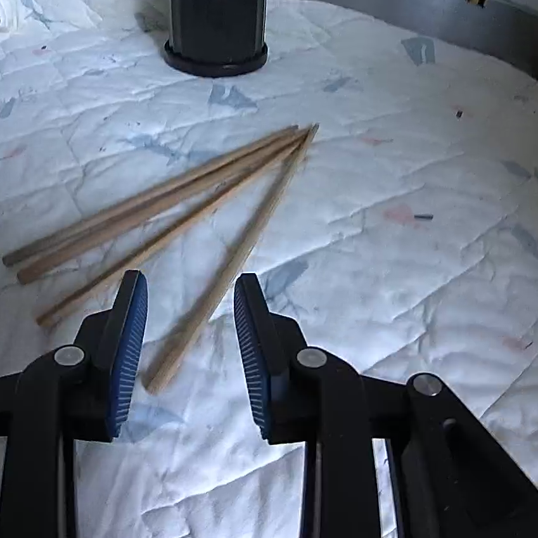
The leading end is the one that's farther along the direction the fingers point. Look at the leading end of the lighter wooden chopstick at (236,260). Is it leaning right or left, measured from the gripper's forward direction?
right

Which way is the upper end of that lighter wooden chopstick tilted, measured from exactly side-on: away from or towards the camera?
away

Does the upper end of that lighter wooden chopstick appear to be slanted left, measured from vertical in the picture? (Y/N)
N

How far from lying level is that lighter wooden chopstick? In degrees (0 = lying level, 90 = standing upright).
0°

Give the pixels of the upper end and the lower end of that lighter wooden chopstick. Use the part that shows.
(315,123) and (148,391)

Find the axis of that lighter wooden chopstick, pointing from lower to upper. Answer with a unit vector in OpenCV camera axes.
(0.38, -0.72, 0.57)

